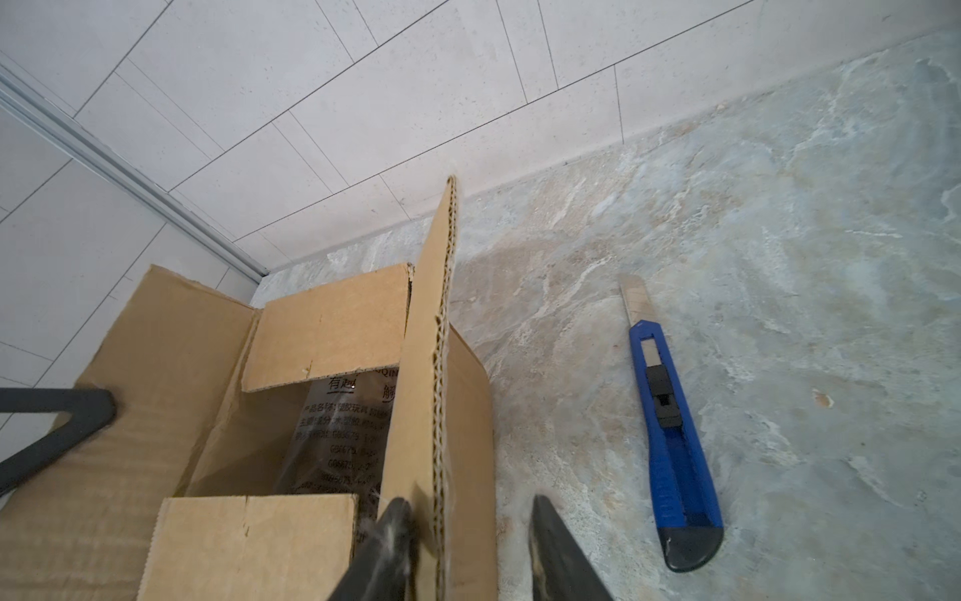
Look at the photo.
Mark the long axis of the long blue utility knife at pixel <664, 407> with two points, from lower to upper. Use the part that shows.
<703, 574> and <632, 273>
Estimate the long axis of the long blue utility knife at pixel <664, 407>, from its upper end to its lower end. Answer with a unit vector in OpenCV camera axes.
[-0.07, 0.77, -0.64]
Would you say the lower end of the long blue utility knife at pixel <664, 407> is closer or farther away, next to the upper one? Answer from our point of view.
closer
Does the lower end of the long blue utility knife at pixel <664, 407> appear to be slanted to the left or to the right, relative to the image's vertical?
right
